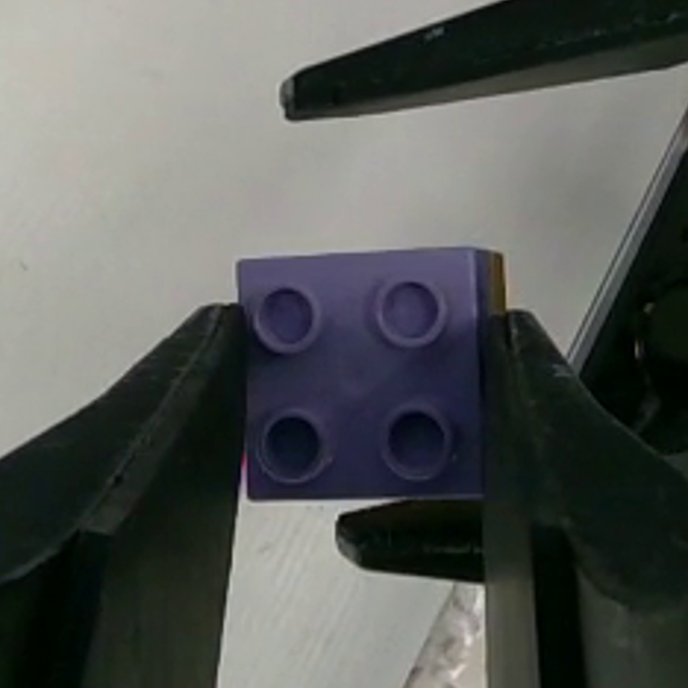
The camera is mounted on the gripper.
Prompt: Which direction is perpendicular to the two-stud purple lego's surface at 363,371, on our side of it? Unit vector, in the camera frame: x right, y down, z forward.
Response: (-0.17, 0.06, -0.98)

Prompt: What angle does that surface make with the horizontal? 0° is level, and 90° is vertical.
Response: 46°

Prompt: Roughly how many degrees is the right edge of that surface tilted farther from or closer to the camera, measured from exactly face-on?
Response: 9° closer

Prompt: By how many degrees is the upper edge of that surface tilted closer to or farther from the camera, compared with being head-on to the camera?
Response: 5° closer

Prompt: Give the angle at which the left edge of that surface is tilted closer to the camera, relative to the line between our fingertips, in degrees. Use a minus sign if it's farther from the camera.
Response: -7

